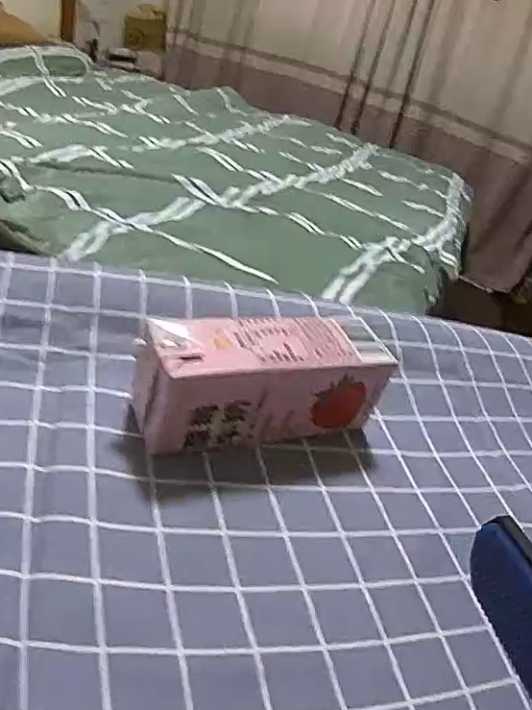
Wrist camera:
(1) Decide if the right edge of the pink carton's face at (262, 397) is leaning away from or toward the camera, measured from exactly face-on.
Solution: Away.
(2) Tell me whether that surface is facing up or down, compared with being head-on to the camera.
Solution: Down.
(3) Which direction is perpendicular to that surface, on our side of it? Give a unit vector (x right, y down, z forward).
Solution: x=0.41, y=0.58, z=-0.70
